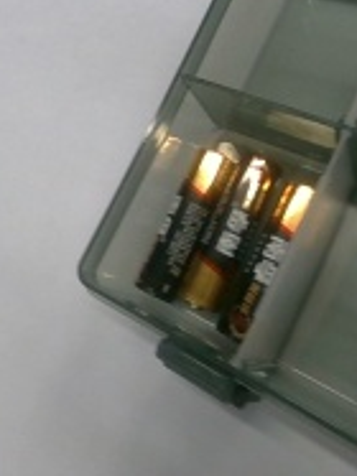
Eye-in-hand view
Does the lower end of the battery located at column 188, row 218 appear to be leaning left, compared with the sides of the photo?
Yes.
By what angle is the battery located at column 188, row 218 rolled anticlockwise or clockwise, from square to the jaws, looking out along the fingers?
28 degrees clockwise.
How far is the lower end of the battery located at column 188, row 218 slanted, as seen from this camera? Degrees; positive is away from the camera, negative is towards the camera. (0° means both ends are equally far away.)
-3
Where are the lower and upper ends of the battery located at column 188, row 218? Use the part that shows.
column 152, row 294 and column 225, row 142
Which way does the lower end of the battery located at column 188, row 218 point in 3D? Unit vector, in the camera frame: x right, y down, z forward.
[-0.44, 0.90, -0.01]
